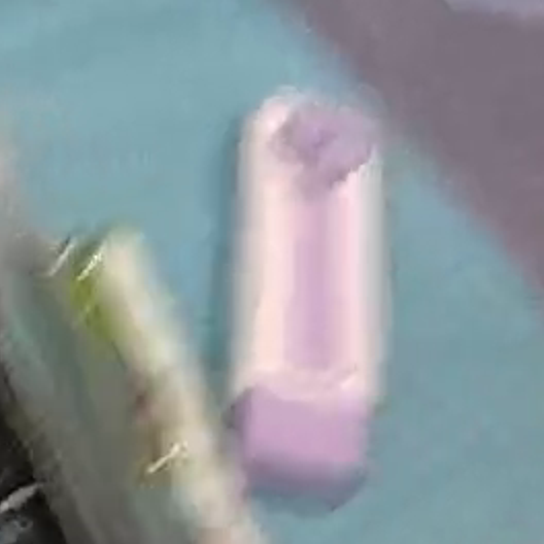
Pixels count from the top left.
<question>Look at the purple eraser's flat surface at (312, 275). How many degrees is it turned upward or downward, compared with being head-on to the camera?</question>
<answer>upward by 39 deg</answer>
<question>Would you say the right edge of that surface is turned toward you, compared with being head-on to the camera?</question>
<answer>no</answer>
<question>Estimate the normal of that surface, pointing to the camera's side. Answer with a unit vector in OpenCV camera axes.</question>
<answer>(0.28, -0.61, -0.75)</answer>
